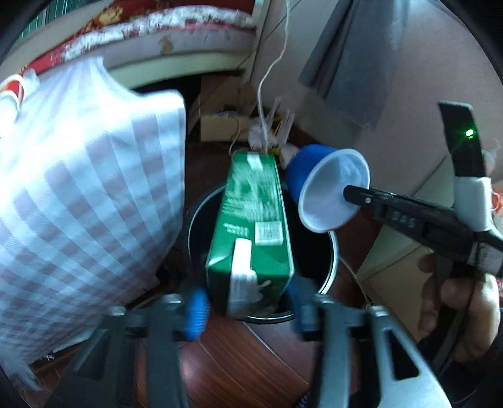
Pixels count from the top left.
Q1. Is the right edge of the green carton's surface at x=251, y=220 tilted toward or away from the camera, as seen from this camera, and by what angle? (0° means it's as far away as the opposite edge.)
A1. 4 degrees away.

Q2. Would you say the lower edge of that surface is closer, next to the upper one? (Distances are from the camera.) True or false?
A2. True.

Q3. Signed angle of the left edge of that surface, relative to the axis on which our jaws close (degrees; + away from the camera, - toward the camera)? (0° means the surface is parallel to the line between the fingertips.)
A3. -1

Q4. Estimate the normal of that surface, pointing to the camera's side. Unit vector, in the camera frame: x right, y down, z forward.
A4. x=0.05, y=-0.76, z=-0.65

